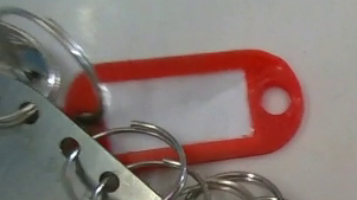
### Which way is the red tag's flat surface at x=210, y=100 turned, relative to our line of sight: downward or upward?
up

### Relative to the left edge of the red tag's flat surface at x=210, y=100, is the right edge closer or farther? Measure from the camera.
closer

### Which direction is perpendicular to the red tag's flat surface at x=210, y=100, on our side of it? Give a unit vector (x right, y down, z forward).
x=-0.31, y=-0.21, z=-0.93

